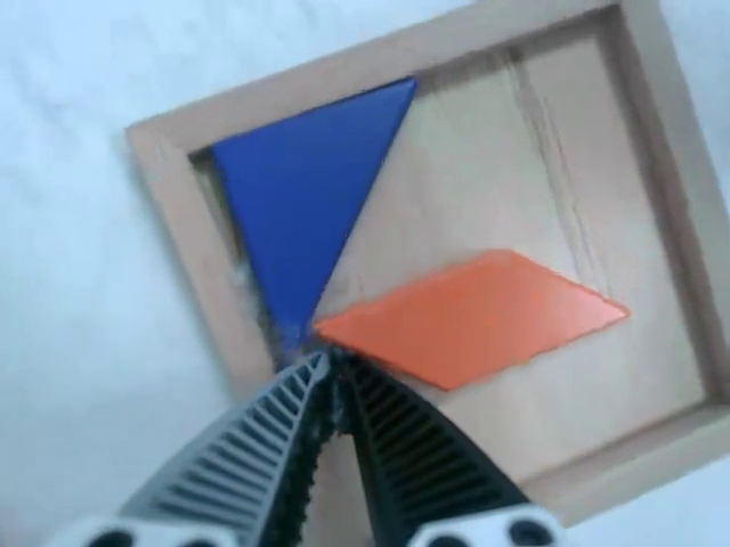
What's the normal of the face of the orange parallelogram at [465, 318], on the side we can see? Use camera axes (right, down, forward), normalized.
[0.08, 0.02, -1.00]
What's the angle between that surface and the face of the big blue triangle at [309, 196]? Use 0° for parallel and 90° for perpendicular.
2 deg
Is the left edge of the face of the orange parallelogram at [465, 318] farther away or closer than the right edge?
closer
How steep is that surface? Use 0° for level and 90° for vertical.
2 deg
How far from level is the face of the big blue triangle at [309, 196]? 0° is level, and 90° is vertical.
0 deg
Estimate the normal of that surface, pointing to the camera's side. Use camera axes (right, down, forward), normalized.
[0.09, 0.05, -0.99]
